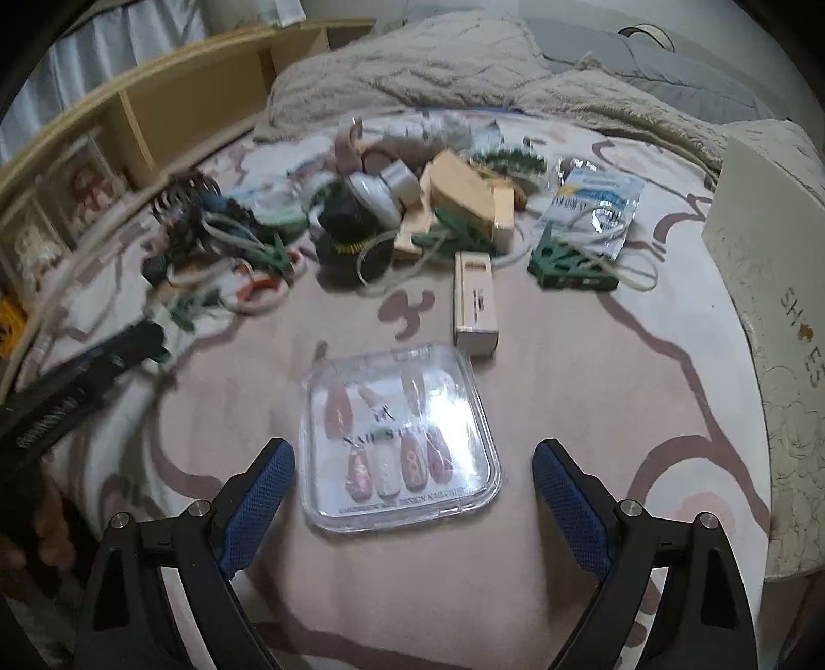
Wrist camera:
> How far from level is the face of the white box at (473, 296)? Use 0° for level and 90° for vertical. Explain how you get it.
Normal (right, down, forward): [-0.11, -0.62, -0.78]
Up: [-0.11, -0.64, -0.76]
Result: 1°
